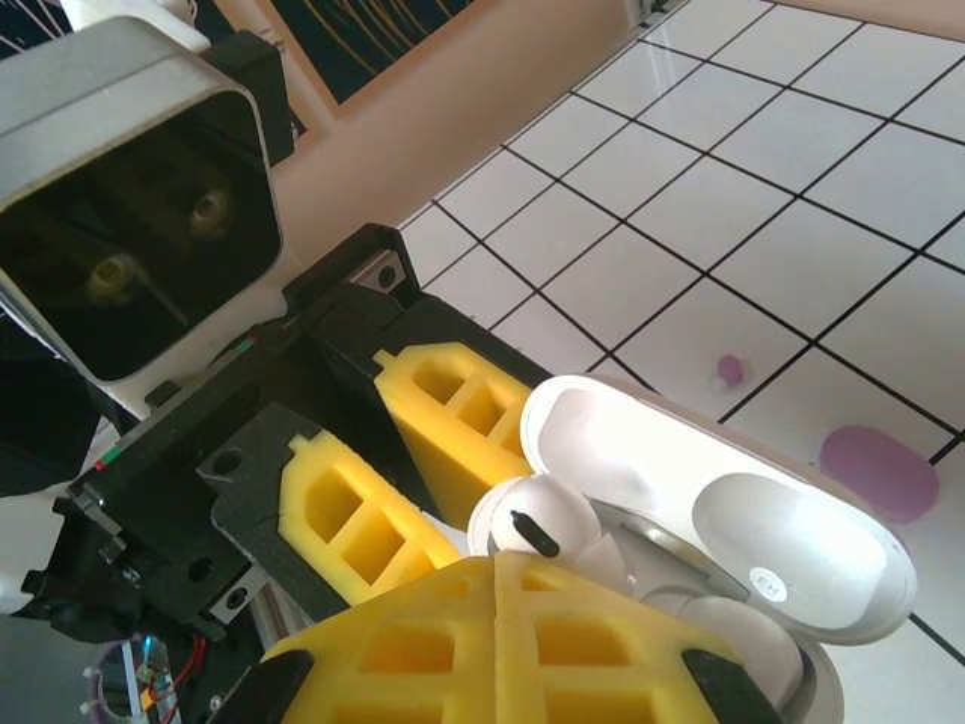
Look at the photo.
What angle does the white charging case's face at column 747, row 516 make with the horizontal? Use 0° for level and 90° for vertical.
45 degrees
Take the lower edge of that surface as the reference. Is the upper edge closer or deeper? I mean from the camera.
closer
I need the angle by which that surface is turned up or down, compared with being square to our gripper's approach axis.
12 degrees up
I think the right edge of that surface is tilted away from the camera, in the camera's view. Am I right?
no
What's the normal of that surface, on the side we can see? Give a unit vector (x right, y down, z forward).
(-0.58, 0.20, -0.79)
